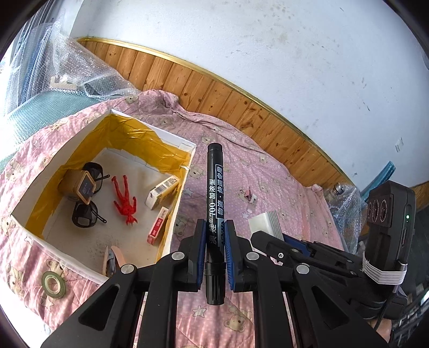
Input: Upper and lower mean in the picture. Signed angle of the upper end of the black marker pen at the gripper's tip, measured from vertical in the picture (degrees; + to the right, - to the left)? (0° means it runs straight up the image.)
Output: 0
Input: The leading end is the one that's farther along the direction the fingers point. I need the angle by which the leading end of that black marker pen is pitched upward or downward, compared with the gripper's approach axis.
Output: 50° up.
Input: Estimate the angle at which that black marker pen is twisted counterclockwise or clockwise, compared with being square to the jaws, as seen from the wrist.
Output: 0°.
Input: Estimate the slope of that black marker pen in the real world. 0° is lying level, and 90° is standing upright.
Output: 18°.
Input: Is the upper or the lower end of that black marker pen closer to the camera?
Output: Lower.
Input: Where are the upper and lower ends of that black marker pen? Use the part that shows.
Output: (215, 142) and (214, 305)
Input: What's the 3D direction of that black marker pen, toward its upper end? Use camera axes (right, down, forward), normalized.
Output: (0.00, -0.89, 0.47)
